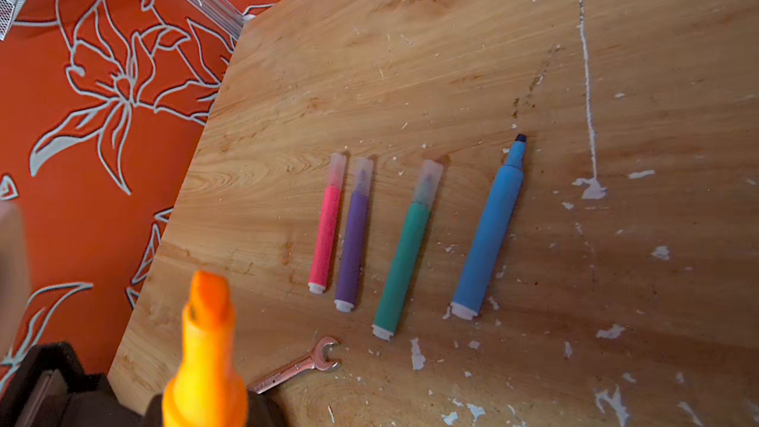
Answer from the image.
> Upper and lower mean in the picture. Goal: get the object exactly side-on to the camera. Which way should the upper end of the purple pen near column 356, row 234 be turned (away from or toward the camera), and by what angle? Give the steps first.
Ends: upper column 367, row 158; lower column 344, row 312
Axis, lower to upper (right, down, forward): [0.13, -0.91, 0.40]
Result: Turn it 21° toward the camera.
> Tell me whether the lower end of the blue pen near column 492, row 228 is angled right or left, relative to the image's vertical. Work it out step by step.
Ends: lower column 463, row 318; upper column 523, row 134
Result: Left.
